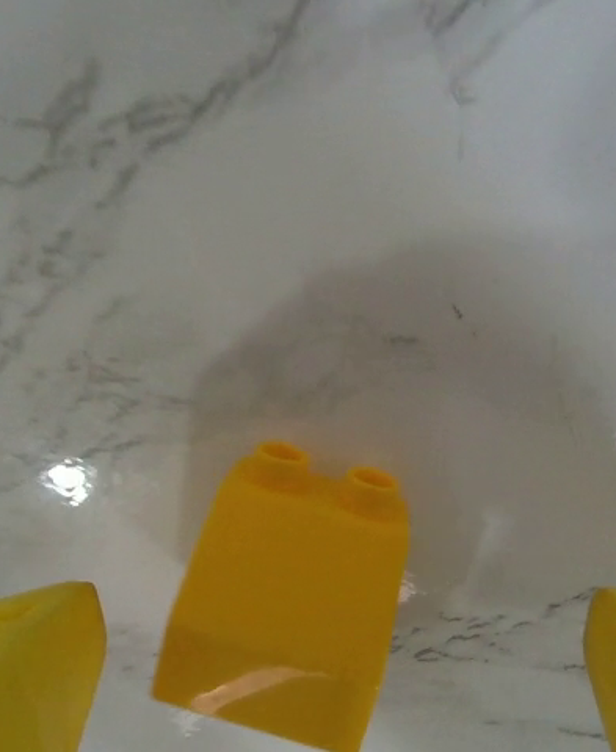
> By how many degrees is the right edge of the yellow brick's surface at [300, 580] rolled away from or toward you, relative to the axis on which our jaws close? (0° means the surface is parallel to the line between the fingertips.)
7 degrees away.
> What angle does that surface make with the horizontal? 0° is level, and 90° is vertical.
54 degrees.
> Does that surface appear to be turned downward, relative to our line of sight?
No.
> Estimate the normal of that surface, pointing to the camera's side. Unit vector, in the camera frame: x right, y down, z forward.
[0.08, -0.67, -0.74]
